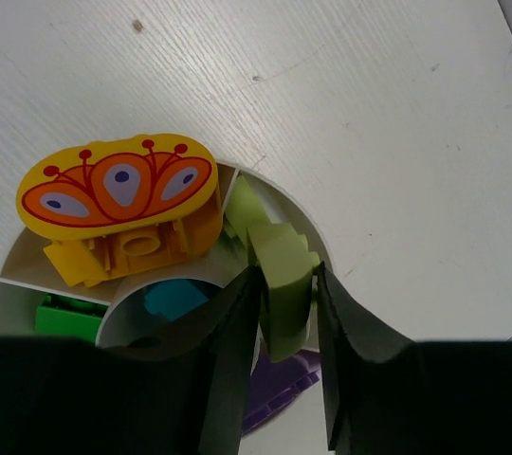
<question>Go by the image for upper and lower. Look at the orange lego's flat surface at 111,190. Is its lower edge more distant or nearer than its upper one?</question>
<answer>Nearer</answer>
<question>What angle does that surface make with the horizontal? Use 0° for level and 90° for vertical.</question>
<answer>44°</answer>
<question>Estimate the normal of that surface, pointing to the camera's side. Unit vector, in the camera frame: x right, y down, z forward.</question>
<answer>x=0.03, y=-0.49, z=-0.87</answer>
